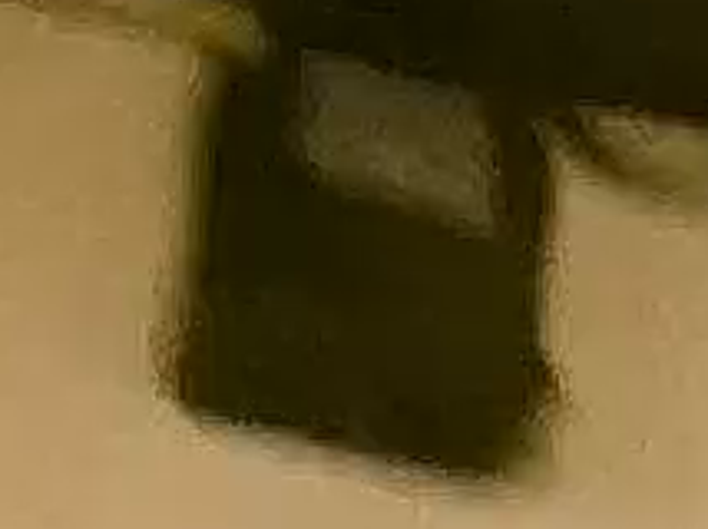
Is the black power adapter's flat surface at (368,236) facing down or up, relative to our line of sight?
up
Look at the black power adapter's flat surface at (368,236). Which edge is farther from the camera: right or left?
right
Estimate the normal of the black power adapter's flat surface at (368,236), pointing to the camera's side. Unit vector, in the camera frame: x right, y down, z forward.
[0.35, -0.80, -0.49]
